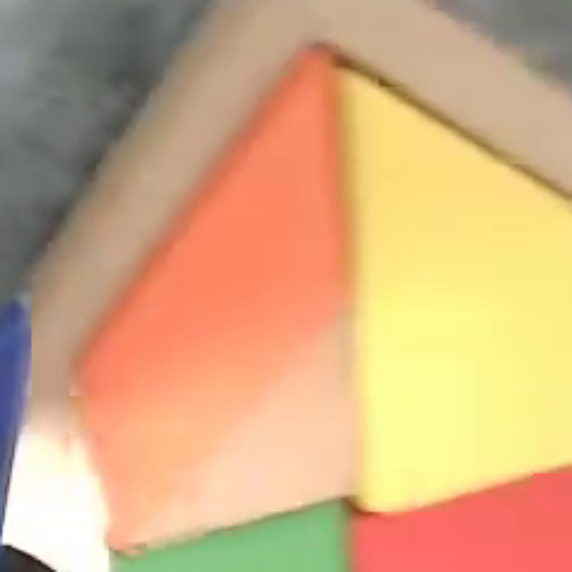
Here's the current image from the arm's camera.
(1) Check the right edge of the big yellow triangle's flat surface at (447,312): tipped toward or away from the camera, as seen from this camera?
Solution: Away.
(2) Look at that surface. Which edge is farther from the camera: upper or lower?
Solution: Lower.
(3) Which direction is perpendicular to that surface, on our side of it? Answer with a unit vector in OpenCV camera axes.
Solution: x=0.37, y=0.39, z=-0.84
